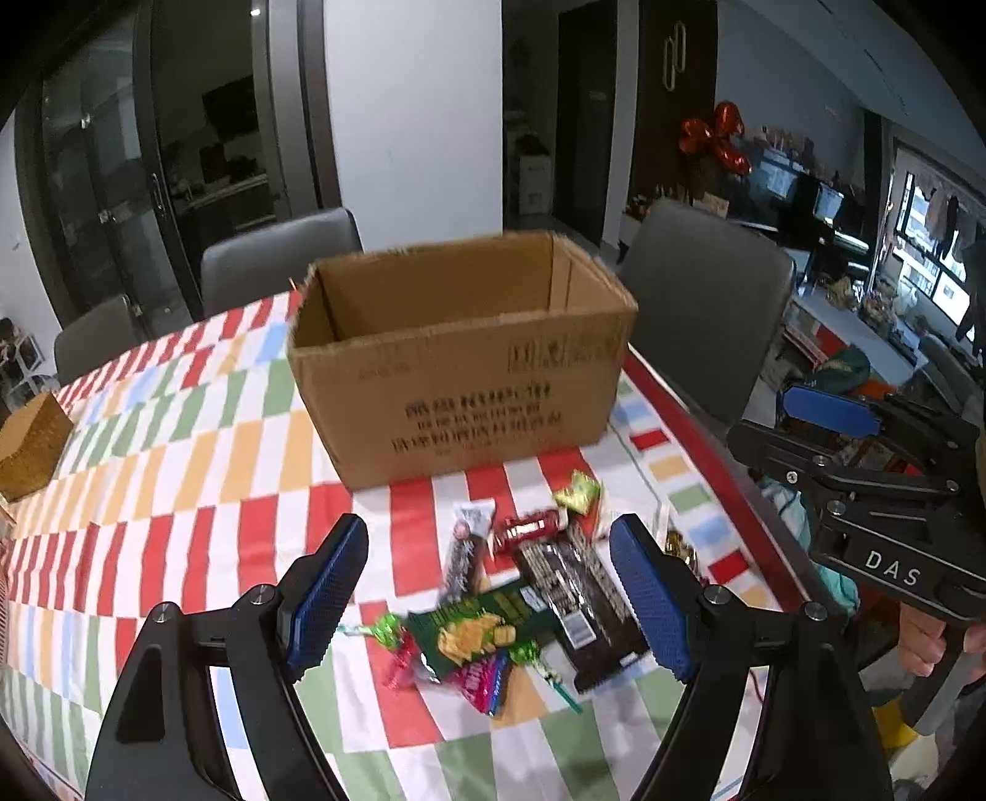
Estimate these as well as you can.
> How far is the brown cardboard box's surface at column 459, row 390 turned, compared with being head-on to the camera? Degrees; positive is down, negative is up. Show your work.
Normal (right, down, forward): x=0.23, y=0.70, z=-0.68
Result: 43
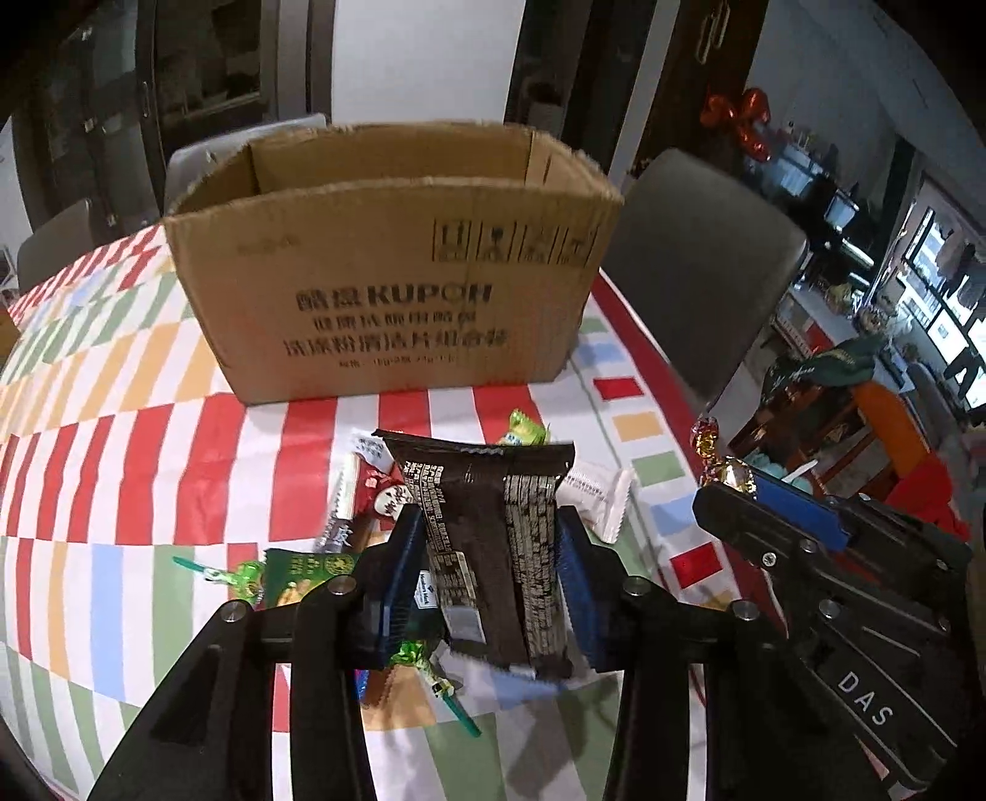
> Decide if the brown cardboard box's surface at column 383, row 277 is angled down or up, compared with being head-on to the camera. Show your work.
Normal (right, down, forward): x=0.17, y=0.81, z=-0.56
Result: Down
